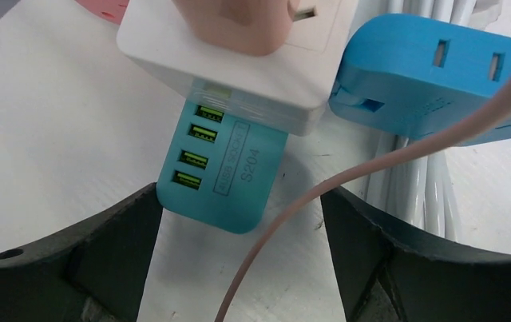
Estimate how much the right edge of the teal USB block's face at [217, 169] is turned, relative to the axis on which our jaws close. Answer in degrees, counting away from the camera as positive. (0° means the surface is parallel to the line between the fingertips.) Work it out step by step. Normal (right, down, forward): [-0.06, 0.09, -0.99]
Line between the fingertips: [1.00, 0.00, 0.00]
Result: -4
